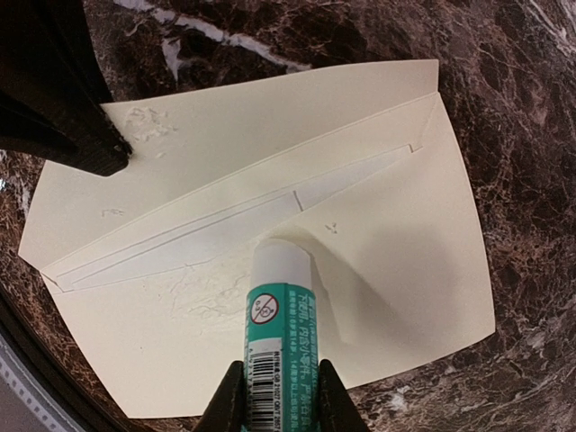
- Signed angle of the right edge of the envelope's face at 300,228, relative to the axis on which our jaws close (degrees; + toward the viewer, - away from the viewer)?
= 7
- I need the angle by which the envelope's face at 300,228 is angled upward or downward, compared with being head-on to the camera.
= down by 15 degrees
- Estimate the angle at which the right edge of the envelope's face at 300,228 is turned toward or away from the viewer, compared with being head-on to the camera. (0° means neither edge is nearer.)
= toward by 4 degrees
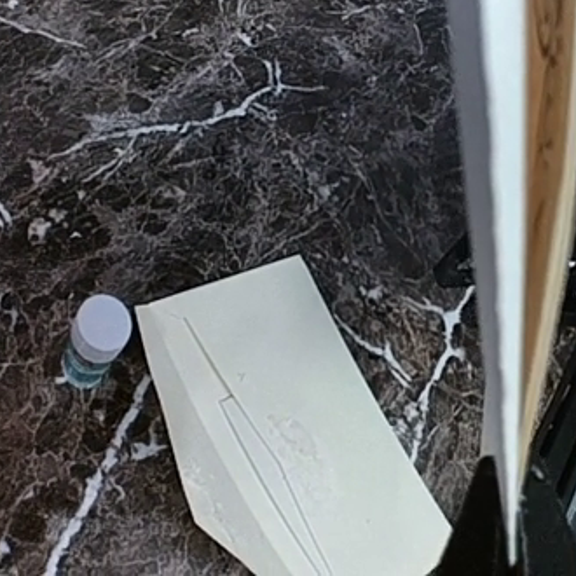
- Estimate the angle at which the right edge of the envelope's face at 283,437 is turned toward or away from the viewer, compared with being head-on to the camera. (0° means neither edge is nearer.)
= away by 23 degrees
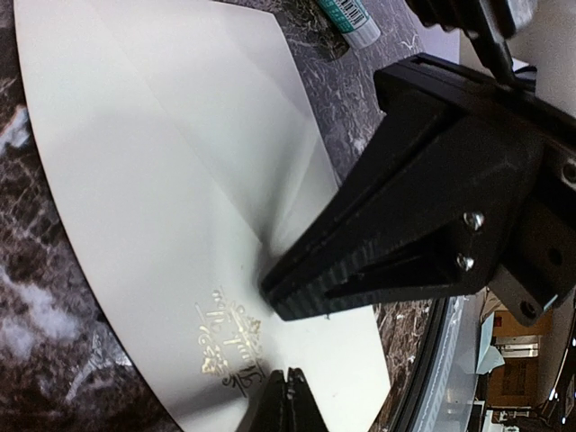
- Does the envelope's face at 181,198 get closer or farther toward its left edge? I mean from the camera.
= closer
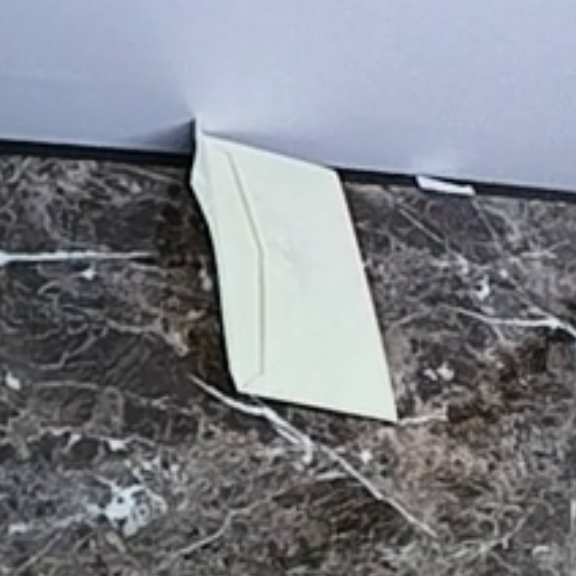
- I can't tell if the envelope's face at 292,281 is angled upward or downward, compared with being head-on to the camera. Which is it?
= up
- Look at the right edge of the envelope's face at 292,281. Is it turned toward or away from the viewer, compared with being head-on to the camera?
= away
